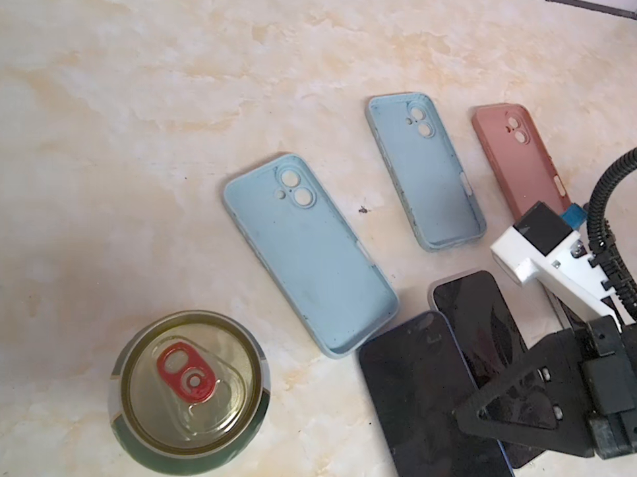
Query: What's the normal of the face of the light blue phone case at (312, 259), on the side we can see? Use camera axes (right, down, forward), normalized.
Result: [0.26, -0.43, -0.86]
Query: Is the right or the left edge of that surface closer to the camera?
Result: left
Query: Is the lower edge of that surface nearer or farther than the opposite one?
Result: nearer
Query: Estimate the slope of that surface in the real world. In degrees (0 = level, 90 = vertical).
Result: 0 deg
